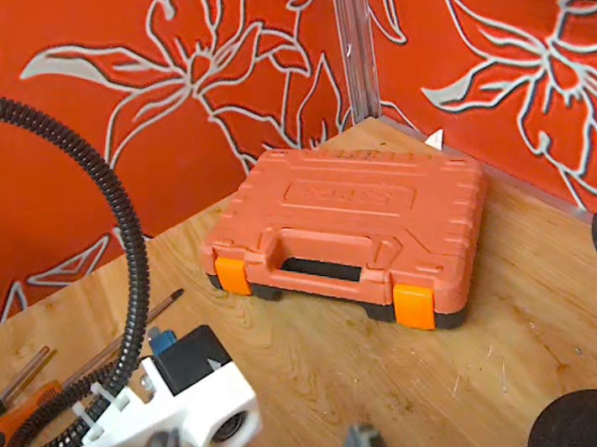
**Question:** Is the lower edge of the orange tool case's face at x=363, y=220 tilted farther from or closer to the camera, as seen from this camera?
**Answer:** closer to the camera

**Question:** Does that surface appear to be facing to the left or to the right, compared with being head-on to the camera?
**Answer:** to the left

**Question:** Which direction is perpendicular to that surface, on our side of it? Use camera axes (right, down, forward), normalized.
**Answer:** [-0.20, -0.77, -0.60]

